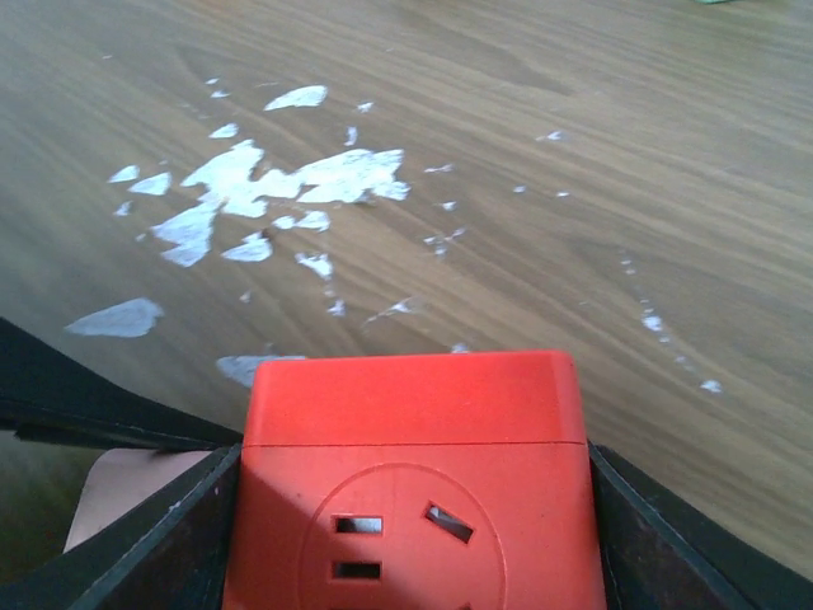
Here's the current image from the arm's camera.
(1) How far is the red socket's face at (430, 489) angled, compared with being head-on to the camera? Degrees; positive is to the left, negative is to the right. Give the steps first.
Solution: Normal (right, down, forward): (-0.15, -0.42, -0.89)
Result: 6
